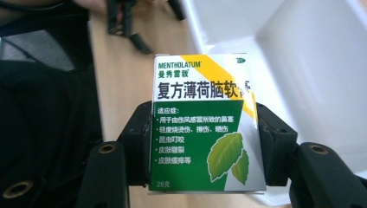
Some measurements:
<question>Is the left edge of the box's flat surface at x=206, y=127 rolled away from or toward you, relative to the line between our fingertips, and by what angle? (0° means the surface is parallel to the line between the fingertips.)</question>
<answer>3 deg away from me</answer>
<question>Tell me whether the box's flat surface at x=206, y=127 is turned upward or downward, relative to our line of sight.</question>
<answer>upward</answer>
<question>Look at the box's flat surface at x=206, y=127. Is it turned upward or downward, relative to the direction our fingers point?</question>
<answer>upward</answer>
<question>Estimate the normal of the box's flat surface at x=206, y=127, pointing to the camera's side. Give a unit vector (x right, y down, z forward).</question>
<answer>[-0.05, -0.28, -0.96]</answer>
